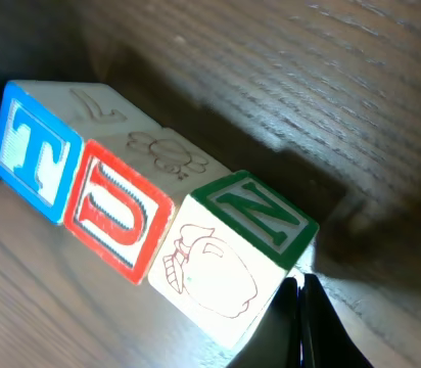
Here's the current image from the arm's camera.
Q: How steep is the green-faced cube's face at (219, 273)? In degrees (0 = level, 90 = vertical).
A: 6°
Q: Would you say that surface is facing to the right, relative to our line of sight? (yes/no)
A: No
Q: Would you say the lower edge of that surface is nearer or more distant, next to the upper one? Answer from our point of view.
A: More distant
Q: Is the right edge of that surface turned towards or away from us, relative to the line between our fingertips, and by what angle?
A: Towards us by 16°
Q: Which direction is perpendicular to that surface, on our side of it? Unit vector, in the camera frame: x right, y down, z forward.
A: x=-0.50, y=0.17, z=-0.85
